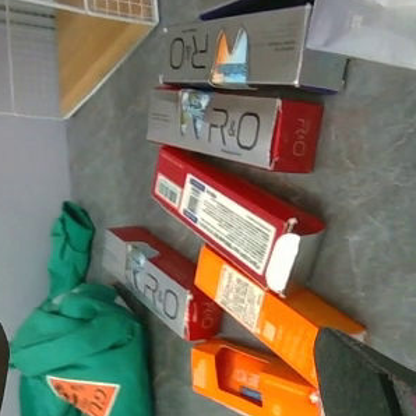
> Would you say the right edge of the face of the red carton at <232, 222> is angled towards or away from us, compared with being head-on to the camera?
towards
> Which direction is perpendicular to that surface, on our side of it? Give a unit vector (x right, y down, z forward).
x=-0.82, y=-0.02, z=-0.57
